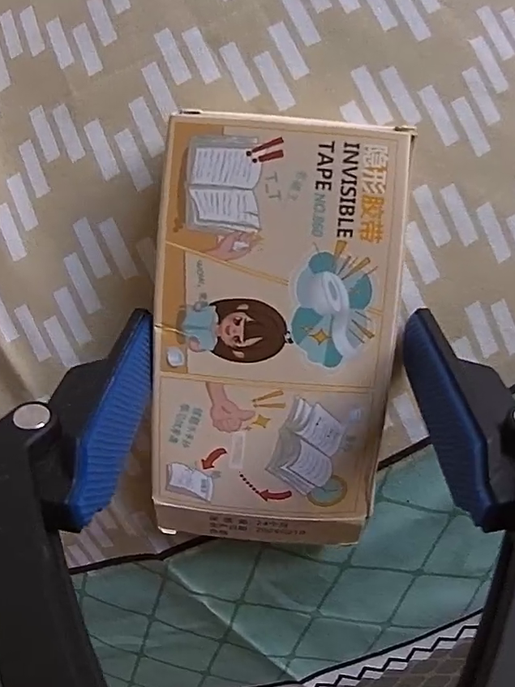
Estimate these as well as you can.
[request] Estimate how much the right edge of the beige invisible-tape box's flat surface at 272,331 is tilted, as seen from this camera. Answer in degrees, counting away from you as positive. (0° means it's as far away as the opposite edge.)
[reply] -2
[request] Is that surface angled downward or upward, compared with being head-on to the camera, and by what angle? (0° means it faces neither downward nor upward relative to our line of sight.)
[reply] 13° down
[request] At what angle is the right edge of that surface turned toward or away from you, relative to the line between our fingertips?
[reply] 2° toward
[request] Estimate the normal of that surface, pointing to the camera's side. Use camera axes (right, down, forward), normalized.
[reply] x=-0.07, y=0.26, z=-0.96
